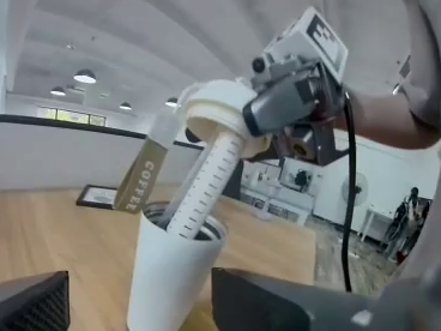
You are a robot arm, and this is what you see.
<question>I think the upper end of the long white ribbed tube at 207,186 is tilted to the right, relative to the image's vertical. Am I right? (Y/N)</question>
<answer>Y</answer>
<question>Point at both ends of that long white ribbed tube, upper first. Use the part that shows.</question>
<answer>235,133 and 177,237</answer>
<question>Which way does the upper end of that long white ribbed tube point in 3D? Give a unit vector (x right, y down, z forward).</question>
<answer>[0.46, -0.87, 0.18]</answer>
